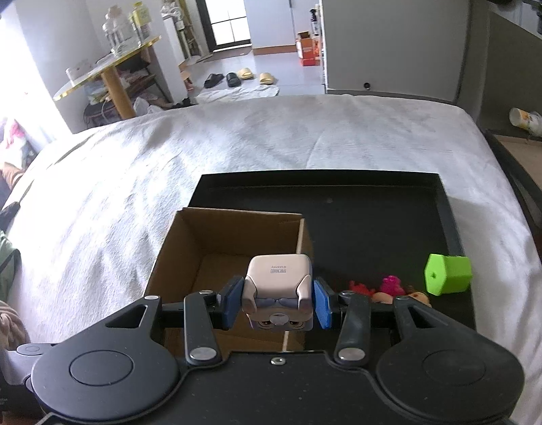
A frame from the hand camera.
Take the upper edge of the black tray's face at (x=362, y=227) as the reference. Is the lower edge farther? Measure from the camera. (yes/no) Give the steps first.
Normal (right, down, forward): [-0.16, -0.60, -0.78]
Result: No
